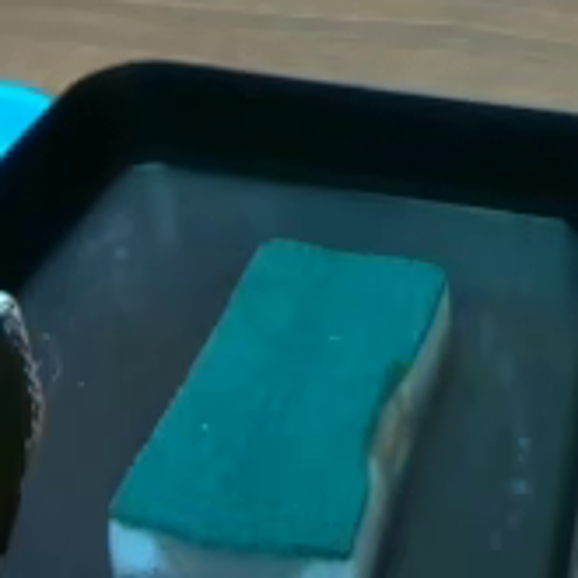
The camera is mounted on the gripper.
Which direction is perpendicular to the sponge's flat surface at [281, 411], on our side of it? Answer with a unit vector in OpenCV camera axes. (-0.06, -0.73, -0.68)
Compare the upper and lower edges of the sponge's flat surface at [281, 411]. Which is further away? The upper edge
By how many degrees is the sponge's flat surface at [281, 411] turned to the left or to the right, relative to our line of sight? 5 degrees to the left
